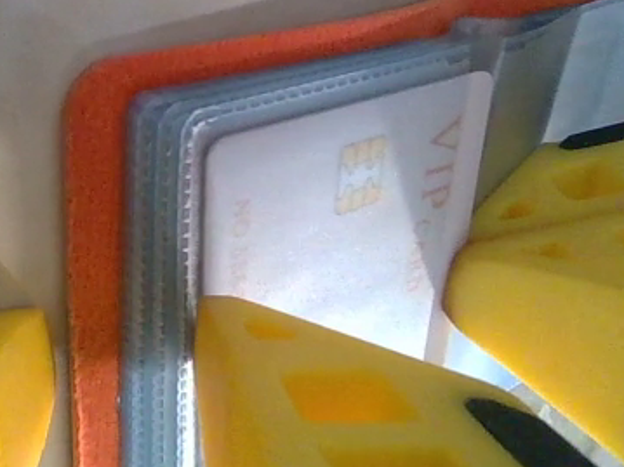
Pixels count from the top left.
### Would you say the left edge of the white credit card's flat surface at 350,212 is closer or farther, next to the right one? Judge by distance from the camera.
closer

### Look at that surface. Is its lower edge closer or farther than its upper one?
farther

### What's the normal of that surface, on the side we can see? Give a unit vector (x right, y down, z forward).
[0.67, 0.45, -0.59]

